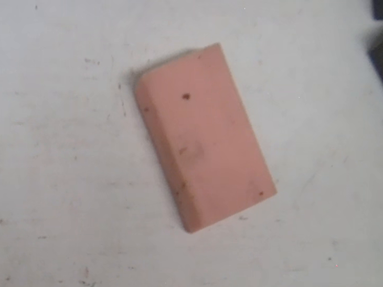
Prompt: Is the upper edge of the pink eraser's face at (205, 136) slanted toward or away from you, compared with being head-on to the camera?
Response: Away from me

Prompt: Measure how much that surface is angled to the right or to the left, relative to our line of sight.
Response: 25 degrees to the right

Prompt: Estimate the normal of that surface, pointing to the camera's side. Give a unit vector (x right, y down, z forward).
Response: (0.37, -0.38, -0.85)

